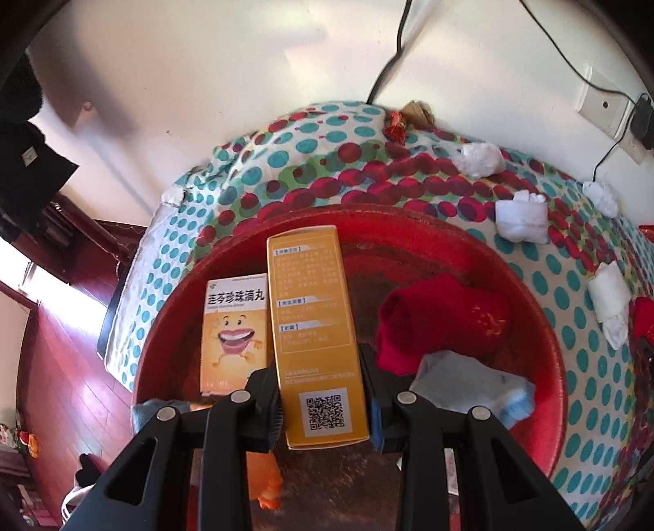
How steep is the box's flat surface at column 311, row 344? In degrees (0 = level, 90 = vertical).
7°
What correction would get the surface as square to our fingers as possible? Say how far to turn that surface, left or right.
turn it right by 5°
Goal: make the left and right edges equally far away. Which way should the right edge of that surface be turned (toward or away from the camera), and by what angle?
turn it away from the camera by 6°
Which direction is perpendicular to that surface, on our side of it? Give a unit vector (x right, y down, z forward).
(-0.04, -0.39, -0.92)
